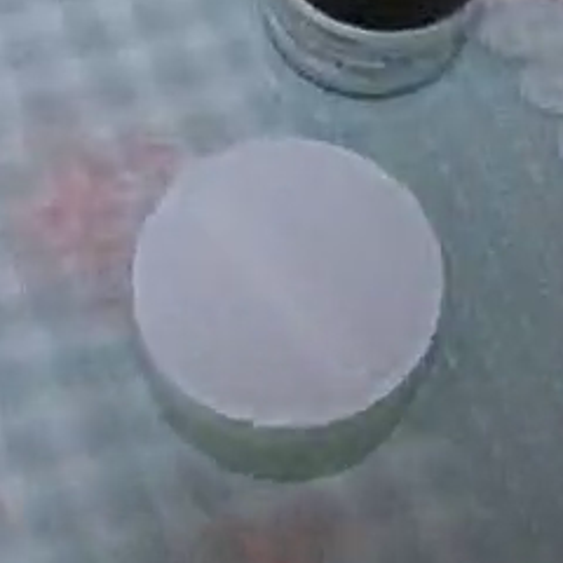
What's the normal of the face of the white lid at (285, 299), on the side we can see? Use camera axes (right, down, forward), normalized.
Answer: x=-0.02, y=-0.23, z=-0.97
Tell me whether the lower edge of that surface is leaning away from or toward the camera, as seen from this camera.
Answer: toward the camera
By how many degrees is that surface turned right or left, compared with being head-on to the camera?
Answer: 1 degree left
